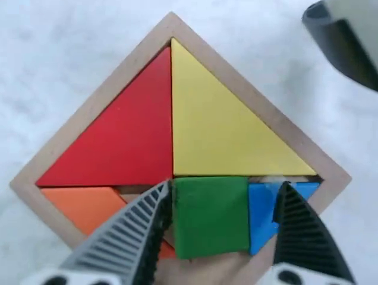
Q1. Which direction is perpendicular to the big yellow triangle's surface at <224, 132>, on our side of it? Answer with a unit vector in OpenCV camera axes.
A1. (-0.01, -0.04, -1.00)

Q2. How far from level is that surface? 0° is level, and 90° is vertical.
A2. 1°

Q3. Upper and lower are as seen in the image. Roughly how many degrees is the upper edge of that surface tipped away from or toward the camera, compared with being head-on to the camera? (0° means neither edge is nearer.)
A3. 5° away

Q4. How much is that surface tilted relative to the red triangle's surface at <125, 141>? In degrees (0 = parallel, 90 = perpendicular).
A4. 2°

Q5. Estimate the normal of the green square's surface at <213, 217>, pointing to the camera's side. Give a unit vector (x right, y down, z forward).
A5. (0.06, -0.02, -1.00)

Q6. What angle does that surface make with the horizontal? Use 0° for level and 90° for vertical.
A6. 5°

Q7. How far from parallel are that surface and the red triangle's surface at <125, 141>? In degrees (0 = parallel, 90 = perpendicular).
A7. 6°

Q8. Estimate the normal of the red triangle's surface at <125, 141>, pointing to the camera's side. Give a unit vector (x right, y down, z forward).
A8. (-0.05, -0.04, -1.00)

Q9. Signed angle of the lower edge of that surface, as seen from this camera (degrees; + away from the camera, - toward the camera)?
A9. -3

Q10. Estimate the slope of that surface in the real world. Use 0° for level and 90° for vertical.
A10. 1°

